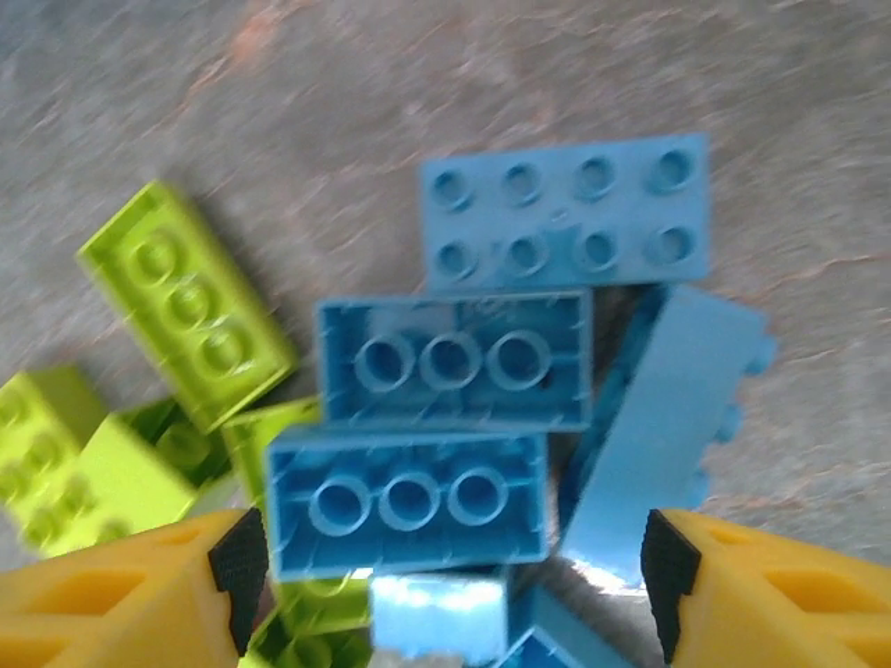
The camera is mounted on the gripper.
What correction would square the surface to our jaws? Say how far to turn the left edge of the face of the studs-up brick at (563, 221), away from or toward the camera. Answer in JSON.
{"turn": "toward", "degrees": 10}
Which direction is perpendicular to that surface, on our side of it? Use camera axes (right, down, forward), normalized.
x=-0.19, y=0.11, z=-0.98
